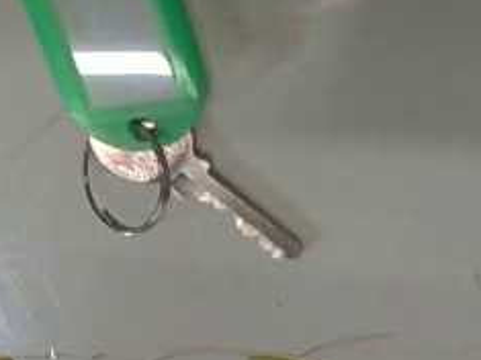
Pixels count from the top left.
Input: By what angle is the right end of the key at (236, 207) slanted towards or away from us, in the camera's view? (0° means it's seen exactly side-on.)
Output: 14 deg away
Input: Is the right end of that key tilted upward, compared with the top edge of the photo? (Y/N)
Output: N
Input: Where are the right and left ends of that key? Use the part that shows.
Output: (299, 254) and (175, 161)
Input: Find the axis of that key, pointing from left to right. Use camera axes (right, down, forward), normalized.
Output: (0.78, 0.59, 0.23)
